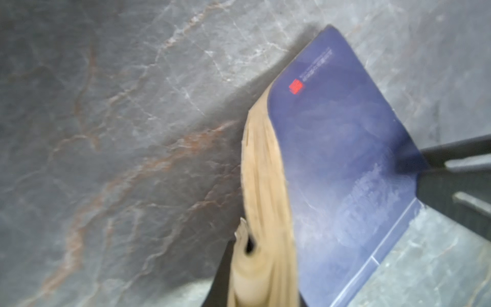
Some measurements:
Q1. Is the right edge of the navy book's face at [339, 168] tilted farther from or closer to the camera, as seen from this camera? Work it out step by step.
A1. Normal (right, down, forward): [0.16, 0.04, -0.99]
Result: Farther

